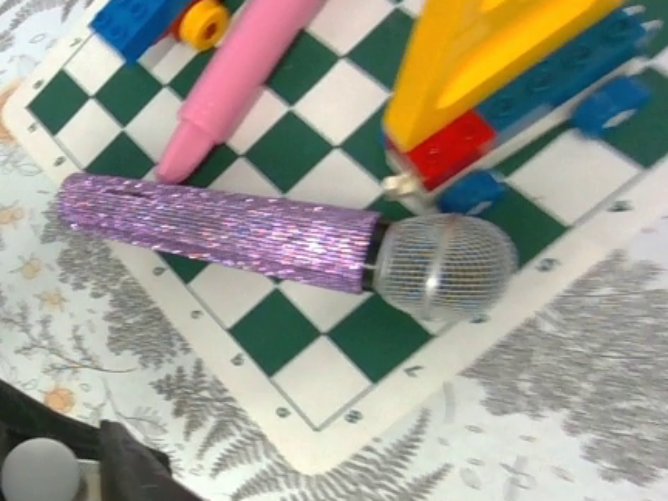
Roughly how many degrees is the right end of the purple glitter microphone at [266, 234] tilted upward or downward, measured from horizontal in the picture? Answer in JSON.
{"direction": "down", "degrees": 11}

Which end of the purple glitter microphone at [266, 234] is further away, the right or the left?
Left.

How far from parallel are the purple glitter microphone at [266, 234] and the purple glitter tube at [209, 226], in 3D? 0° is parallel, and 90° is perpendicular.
1 degree.

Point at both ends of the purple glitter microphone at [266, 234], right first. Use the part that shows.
[511, 281] and [57, 194]

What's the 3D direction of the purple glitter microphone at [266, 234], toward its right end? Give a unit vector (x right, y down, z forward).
[0.94, 0.22, -0.25]

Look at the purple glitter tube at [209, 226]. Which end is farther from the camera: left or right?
Left.

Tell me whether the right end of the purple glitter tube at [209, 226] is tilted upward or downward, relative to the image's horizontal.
Down.

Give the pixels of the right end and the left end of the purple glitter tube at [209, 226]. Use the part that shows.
[374, 260] and [57, 195]

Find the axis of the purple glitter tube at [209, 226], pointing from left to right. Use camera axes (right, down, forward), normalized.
[0.94, 0.23, -0.23]

